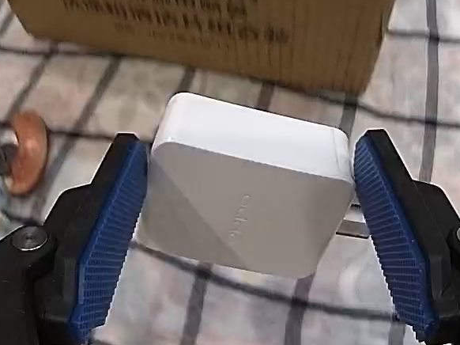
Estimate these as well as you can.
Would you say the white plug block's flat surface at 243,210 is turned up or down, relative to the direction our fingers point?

Down

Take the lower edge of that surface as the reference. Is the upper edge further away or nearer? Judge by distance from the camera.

Nearer

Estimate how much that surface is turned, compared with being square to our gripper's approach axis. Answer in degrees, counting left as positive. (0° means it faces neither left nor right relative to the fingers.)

4

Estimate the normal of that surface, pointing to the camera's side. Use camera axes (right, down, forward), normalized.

(-0.10, 0.66, -0.74)

